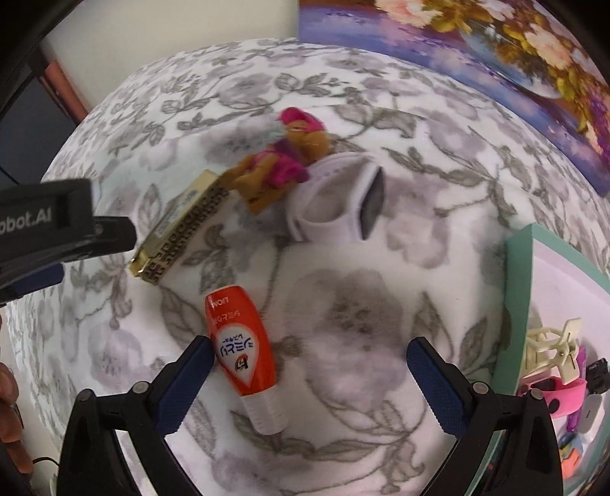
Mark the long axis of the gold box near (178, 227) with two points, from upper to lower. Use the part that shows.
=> (223, 178) and (139, 280)
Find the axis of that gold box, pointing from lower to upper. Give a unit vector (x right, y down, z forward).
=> [0.60, -0.75, 0.27]
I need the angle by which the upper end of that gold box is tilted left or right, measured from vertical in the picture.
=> 39° right
